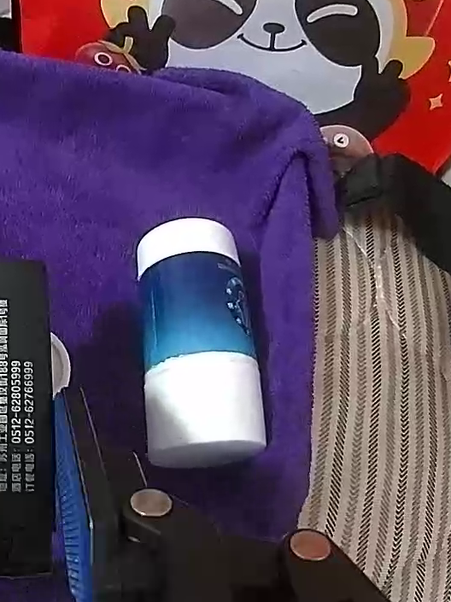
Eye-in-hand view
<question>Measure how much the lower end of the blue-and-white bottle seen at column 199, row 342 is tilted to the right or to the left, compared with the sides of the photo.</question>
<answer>right by 6 degrees</answer>
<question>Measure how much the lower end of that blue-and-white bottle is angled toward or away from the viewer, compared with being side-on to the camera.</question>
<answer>toward by 26 degrees</answer>
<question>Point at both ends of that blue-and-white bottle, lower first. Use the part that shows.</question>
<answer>column 208, row 467 and column 183, row 217</answer>
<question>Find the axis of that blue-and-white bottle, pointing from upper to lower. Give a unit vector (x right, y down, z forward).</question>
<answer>(0.14, 0.87, -0.48)</answer>
